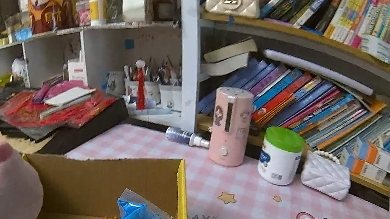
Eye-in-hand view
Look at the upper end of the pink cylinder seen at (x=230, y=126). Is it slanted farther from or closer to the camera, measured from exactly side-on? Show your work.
Ends: upper (x=234, y=87); lower (x=224, y=165)
Axis, lower to upper (right, down, forward): x=0.06, y=-0.95, z=-0.31
Result: closer
